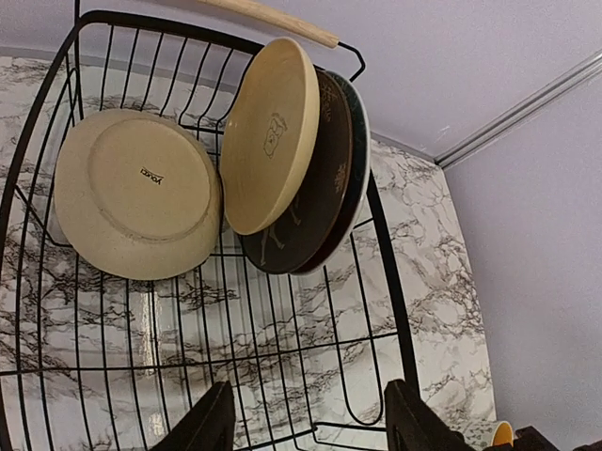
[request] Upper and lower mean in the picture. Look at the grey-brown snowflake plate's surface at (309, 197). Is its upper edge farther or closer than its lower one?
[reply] farther
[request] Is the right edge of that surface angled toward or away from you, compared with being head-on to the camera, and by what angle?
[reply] 54 degrees toward me
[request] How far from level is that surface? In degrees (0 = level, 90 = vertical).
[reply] 86 degrees
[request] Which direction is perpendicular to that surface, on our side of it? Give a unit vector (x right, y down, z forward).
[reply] [-0.81, -0.13, -0.56]
